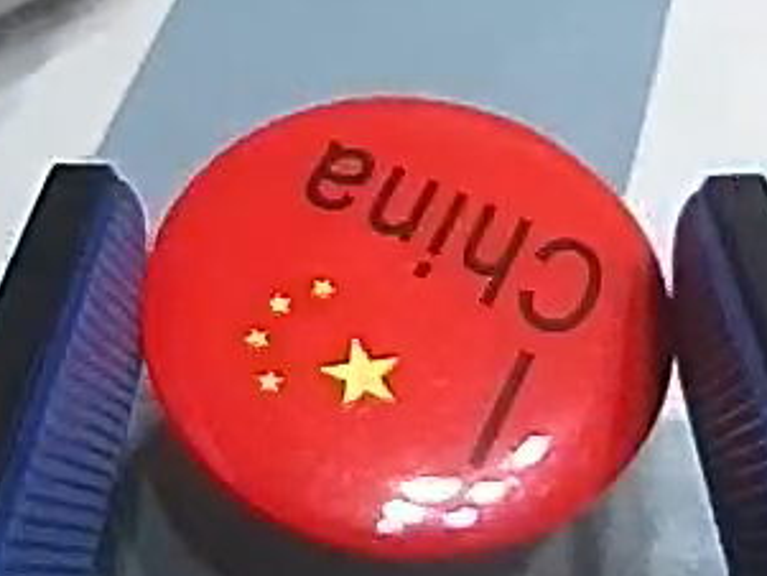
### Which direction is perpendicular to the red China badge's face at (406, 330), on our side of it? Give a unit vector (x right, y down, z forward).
(0.08, -0.47, -0.88)

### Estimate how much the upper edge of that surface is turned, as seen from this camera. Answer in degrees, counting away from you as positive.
27

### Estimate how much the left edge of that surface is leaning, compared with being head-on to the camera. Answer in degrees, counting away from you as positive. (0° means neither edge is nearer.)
-6

